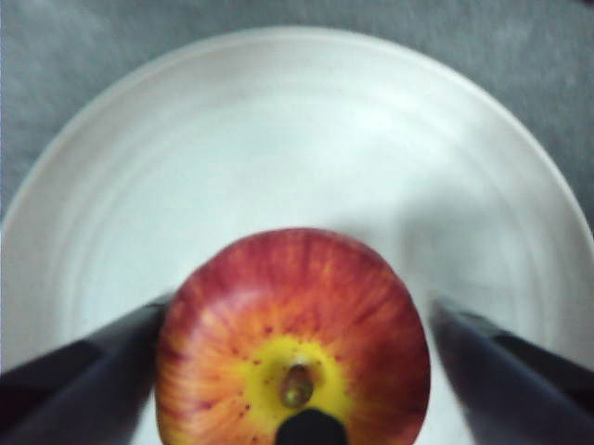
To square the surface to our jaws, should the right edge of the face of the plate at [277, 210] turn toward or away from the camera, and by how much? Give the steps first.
Normal (right, down, forward): x=-0.12, y=-0.19, z=-0.97
Line between the fingertips: x=1.00, y=0.01, z=-0.01
Result: turn it away from the camera by 6 deg
